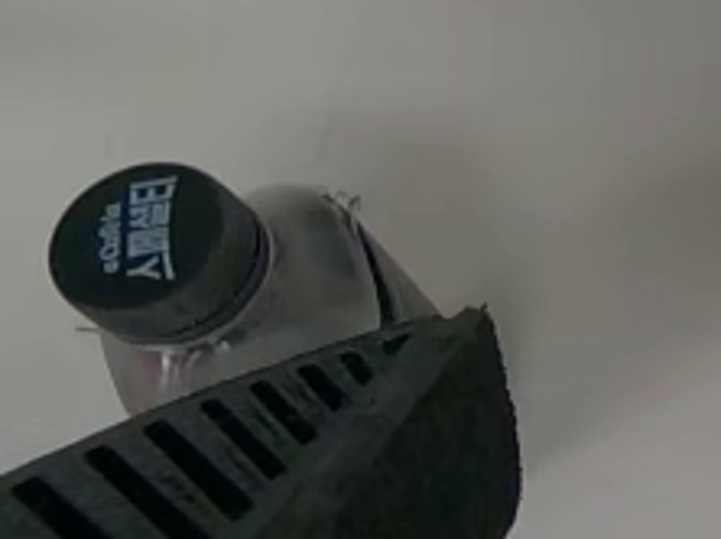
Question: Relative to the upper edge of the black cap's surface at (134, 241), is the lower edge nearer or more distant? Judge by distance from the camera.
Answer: Nearer.

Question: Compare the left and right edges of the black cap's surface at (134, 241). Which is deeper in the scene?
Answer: The left edge.

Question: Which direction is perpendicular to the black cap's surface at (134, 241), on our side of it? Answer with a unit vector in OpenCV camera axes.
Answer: x=-0.36, y=-0.41, z=-0.84

